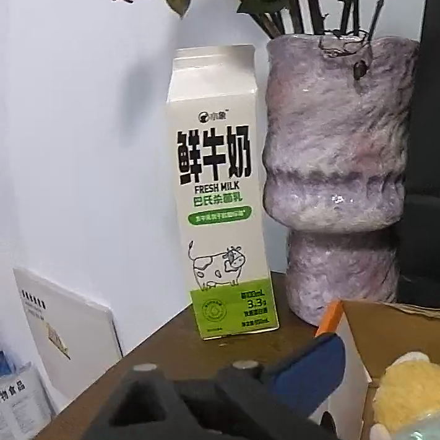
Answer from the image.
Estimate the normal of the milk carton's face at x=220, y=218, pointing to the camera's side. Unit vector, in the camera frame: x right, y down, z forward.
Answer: x=-0.01, y=0.29, z=-0.96
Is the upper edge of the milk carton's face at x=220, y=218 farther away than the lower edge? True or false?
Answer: False.
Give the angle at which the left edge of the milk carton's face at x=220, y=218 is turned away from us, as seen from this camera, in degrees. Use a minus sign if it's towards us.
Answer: 1
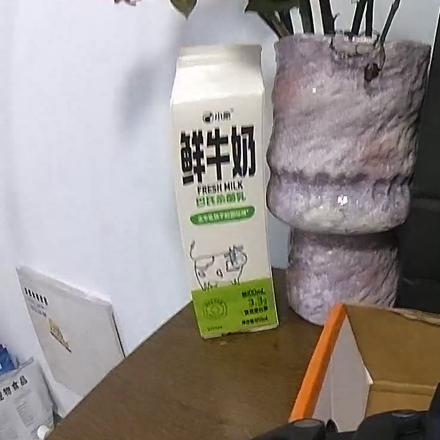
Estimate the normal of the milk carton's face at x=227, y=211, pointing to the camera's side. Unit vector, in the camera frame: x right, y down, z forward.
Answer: x=-0.01, y=0.32, z=-0.95
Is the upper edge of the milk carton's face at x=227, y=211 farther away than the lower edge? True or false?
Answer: False.
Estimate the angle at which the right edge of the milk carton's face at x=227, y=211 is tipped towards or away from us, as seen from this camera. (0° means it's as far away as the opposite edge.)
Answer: 0°.
